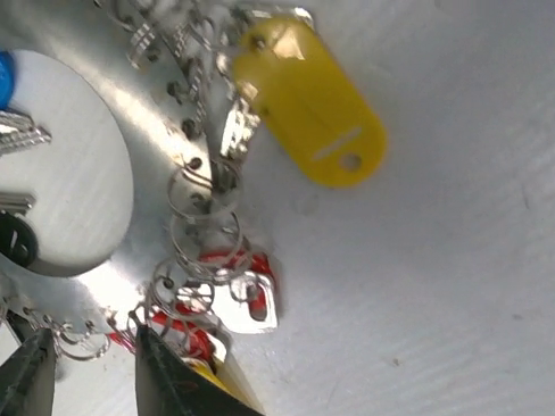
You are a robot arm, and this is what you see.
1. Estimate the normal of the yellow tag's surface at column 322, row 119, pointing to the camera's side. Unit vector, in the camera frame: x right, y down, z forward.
x=-0.19, y=0.38, z=-0.90
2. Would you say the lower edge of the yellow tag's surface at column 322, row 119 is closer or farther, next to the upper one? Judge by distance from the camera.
farther
